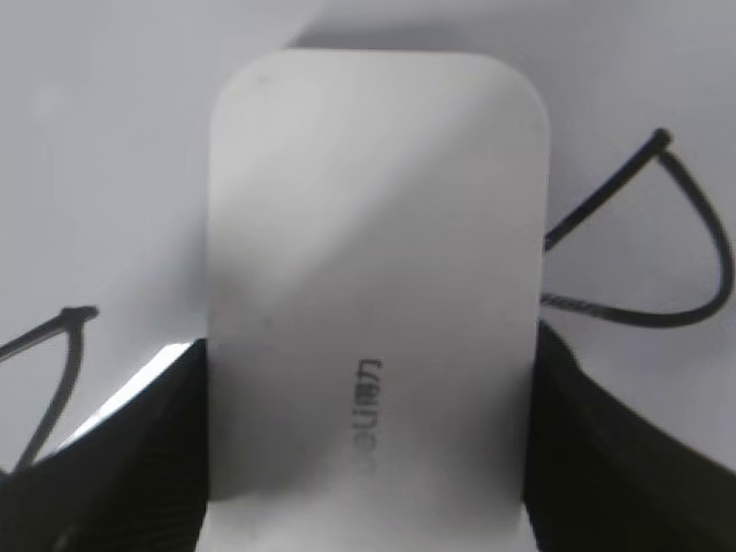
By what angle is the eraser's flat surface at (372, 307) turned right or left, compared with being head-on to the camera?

1 degree left

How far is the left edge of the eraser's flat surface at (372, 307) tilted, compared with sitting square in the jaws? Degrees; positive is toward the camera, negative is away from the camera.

-3

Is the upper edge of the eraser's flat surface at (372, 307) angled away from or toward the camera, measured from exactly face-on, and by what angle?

10 degrees toward the camera

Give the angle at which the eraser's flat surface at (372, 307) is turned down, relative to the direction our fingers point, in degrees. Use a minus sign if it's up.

-20

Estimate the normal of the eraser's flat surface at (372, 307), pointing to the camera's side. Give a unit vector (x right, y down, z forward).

x=-0.03, y=0.12, z=-0.99

